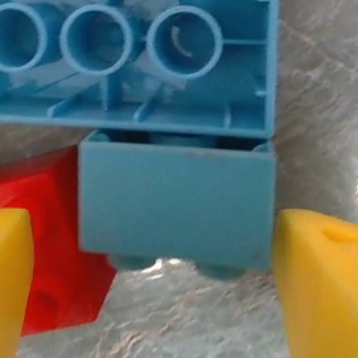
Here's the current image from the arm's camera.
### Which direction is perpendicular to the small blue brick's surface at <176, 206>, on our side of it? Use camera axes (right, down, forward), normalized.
(-0.12, 0.32, -0.94)

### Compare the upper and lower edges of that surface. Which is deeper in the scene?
lower

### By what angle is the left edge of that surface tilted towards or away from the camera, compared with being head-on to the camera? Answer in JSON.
{"direction": "away", "degrees": 8}

